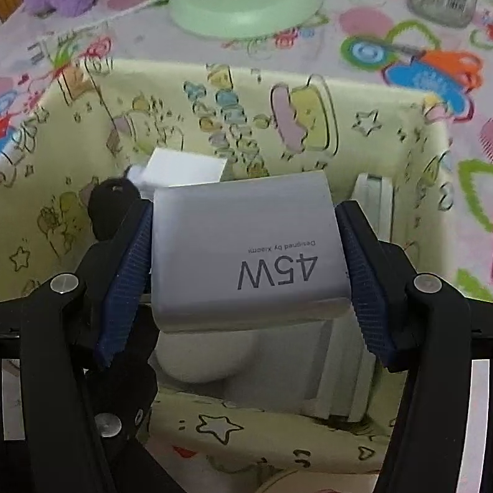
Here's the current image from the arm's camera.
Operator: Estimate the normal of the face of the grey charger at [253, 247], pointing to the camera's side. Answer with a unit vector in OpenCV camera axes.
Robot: [-0.05, -0.34, -0.94]
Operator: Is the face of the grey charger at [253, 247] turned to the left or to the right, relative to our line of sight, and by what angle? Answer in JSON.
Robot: {"direction": "left", "degrees": 2}
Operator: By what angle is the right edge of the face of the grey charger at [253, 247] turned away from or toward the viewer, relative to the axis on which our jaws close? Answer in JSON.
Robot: {"direction": "toward", "degrees": 3}
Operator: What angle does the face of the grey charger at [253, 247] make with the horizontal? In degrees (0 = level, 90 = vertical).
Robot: 5 deg
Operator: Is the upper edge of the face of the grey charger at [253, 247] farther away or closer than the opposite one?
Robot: farther away
